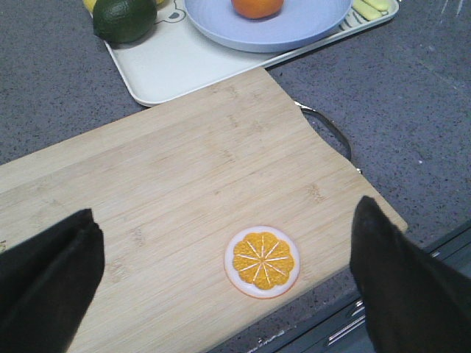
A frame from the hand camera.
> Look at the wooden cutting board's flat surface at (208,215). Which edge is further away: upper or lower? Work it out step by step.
Normal (right, down, forward): [-0.05, -0.56, -0.83]
Result: upper
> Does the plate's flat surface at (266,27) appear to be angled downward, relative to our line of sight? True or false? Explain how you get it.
Normal (right, down, forward): [-0.05, -0.56, -0.83]
Result: false
